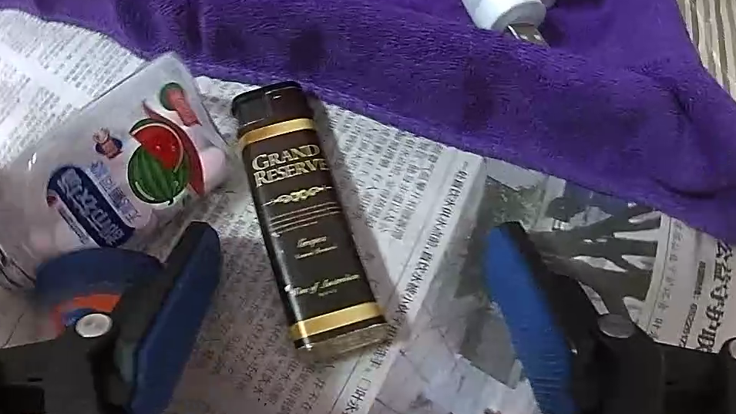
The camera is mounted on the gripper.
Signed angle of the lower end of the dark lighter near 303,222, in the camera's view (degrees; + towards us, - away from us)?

26

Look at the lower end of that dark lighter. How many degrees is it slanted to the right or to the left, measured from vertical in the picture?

16 degrees right

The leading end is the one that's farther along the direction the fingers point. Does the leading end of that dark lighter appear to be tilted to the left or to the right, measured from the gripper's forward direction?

left

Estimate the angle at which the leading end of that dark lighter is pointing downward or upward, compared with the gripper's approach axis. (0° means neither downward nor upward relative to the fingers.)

39 degrees up

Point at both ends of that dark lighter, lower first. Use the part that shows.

344,356 and 265,85

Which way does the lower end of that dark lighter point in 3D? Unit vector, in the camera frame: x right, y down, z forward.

[0.32, 0.86, -0.39]

